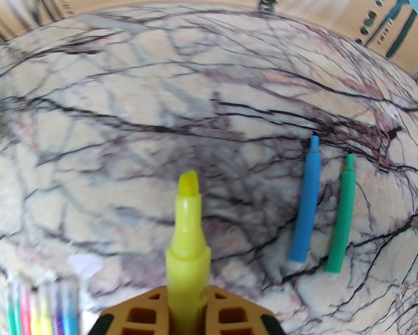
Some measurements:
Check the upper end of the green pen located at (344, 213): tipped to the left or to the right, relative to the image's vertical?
to the right

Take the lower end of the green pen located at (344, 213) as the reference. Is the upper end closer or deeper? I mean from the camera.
deeper

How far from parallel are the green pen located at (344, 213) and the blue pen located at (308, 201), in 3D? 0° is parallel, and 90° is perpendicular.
5 deg

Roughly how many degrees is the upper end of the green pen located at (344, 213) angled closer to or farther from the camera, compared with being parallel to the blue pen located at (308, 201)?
4 deg farther from the camera

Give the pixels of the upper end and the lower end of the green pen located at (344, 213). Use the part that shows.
(349, 151) and (331, 273)

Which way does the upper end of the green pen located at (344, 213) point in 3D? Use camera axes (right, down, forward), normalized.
(0.31, -0.89, 0.33)

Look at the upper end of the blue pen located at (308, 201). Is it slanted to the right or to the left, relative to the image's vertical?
to the right

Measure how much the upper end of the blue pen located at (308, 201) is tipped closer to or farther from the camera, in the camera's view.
15 deg farther from the camera

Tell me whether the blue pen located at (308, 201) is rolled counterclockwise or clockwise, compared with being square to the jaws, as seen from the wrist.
clockwise

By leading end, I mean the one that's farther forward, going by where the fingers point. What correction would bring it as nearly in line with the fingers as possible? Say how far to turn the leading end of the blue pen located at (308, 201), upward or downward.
turn it 47 deg downward

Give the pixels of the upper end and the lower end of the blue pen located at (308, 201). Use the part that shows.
(314, 132) and (294, 269)

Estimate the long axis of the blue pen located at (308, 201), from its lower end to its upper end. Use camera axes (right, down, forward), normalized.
(0.24, -0.92, 0.29)

